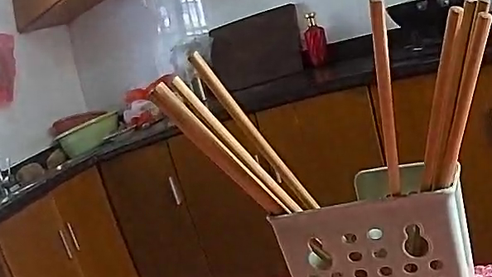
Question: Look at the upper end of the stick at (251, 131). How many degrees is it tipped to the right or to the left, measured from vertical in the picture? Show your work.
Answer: Ends: upper (190, 52); lower (315, 209)
Result: To the left by 39 deg.

